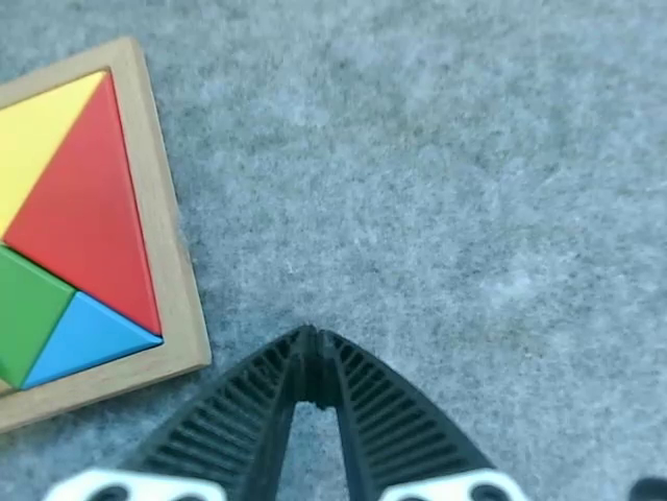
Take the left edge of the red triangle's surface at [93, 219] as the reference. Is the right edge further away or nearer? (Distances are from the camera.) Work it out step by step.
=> Normal (right, down, forward): x=-0.16, y=-0.23, z=-0.96
Result: Nearer
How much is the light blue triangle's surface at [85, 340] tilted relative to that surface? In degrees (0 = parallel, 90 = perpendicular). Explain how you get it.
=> Normal (right, down, forward): x=-0.16, y=-0.19, z=-0.97
Other normal: x=-0.16, y=-0.23, z=-0.96
Result: 2 degrees
